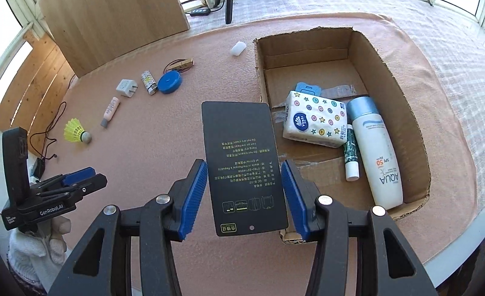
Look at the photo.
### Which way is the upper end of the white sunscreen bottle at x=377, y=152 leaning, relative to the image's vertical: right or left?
Left.

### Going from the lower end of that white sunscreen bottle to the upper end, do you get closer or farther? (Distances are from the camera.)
Farther.

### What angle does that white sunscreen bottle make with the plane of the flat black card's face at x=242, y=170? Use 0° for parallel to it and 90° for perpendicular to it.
13 deg.

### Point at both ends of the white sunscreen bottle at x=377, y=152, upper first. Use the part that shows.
x=358, y=97 and x=388, y=209

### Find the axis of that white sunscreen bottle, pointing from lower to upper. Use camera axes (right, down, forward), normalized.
(0.01, -0.91, 0.40)

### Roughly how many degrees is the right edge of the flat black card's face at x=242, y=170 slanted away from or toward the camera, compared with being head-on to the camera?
1 deg toward.

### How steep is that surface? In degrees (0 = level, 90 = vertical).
16 deg.

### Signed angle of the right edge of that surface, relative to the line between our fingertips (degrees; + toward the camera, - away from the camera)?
1

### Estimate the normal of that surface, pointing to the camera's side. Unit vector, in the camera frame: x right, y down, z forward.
(-0.02, -0.19, -0.98)

